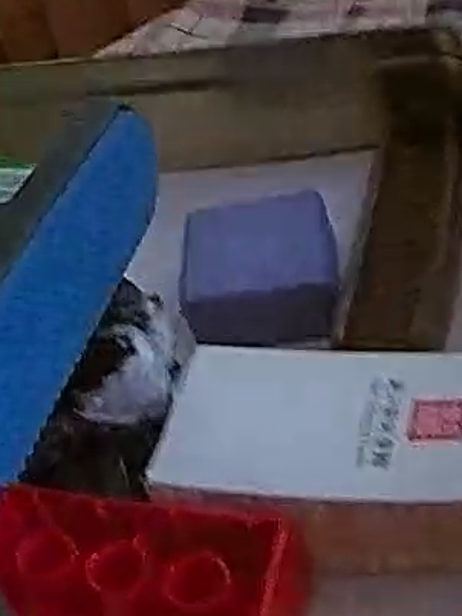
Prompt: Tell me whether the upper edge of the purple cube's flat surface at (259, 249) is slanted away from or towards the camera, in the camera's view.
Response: away from the camera

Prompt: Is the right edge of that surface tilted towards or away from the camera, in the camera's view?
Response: towards the camera

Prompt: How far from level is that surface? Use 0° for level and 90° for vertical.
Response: 4 deg

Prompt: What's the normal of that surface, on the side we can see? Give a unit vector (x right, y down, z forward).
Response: x=-0.24, y=-0.70, z=-0.67

